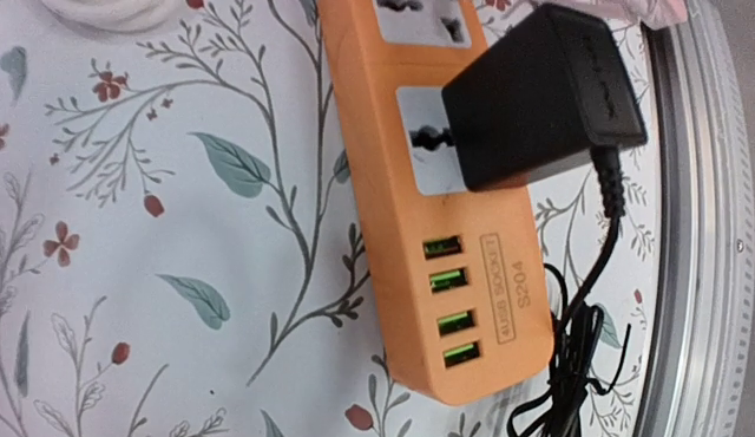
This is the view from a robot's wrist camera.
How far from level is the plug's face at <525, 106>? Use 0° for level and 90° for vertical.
86°
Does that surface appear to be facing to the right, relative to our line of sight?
No
